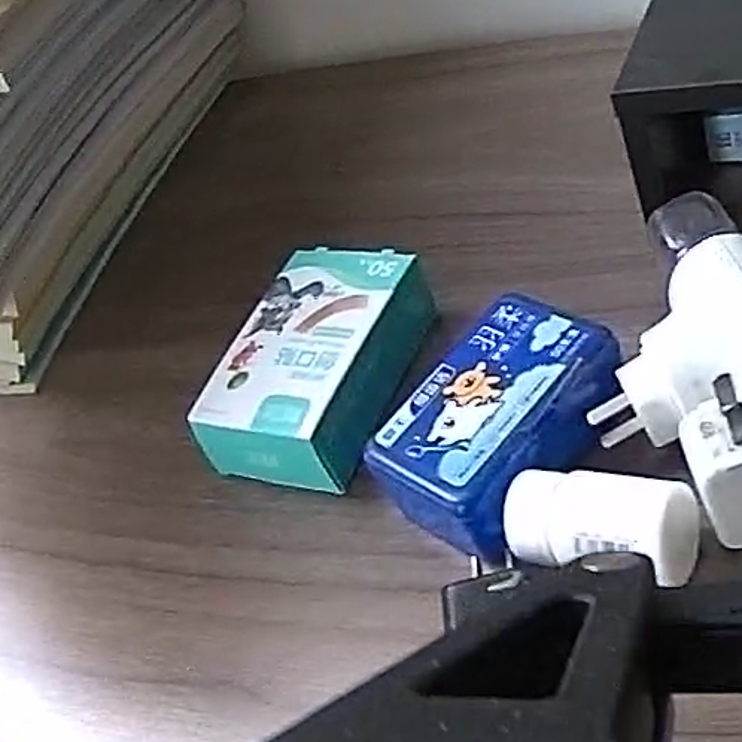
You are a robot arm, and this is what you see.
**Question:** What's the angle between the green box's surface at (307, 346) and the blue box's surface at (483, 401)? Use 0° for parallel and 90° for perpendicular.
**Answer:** 1°

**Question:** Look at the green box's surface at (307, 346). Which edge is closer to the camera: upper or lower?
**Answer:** Lower

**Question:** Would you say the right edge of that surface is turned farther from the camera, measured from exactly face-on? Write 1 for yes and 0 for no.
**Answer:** 0

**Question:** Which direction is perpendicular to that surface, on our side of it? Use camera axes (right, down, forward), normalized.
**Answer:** (-0.38, -0.70, -0.60)

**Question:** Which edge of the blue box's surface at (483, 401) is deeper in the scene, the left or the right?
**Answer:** Left

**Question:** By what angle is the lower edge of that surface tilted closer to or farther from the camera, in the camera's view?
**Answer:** 46° closer

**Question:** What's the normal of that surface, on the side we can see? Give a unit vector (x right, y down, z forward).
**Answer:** (-0.39, -0.70, -0.60)

